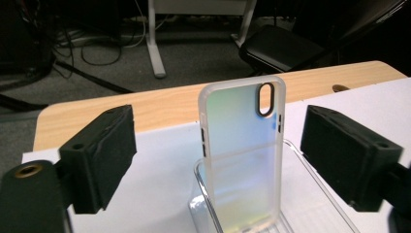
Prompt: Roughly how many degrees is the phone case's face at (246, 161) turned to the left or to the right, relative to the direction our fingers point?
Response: 24° right

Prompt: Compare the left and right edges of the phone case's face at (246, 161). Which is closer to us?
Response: left

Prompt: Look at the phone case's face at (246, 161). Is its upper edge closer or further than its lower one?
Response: closer

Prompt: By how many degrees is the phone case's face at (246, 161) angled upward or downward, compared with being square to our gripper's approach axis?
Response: 0°

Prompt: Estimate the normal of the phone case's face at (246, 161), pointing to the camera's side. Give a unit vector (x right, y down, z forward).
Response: x=0.40, y=0.28, z=-0.87

